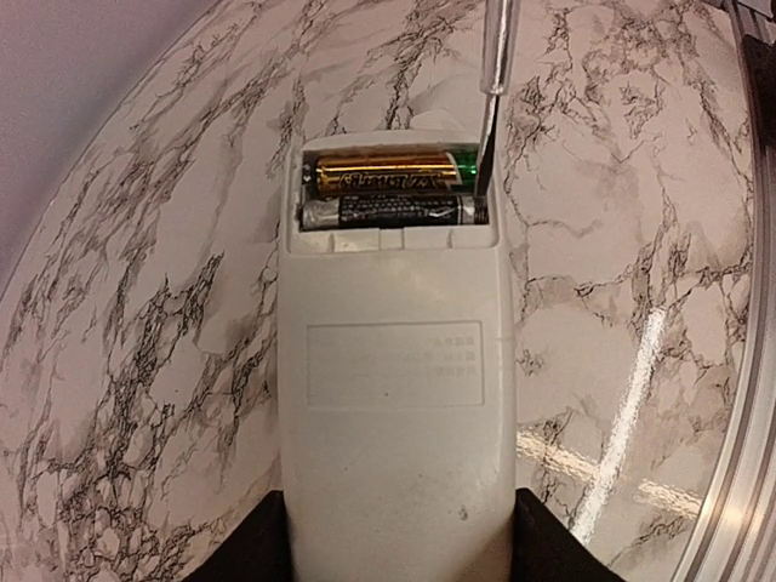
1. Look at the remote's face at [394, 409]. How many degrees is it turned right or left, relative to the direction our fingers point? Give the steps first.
Normal (right, down, forward): [-0.06, -0.20, -0.98]
Fingers: [0.02, -0.39, 0.92]
Result: Left by 2 degrees
